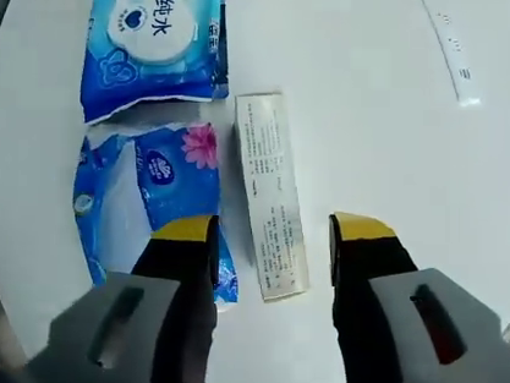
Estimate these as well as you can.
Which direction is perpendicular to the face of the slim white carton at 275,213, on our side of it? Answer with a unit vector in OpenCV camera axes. [0.18, 0.06, -0.98]
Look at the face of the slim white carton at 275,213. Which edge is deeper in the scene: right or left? right
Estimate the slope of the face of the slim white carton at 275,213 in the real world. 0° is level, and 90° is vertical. 4°
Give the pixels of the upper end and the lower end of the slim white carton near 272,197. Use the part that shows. 257,92 and 288,299
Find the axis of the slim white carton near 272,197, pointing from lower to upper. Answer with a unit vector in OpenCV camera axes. [-0.14, -0.99, -0.08]
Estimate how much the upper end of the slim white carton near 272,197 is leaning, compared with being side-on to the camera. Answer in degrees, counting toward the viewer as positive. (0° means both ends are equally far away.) 8
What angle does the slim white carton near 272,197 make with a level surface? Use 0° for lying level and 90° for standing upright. 1°
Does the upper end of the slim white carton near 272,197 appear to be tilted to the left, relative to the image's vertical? yes
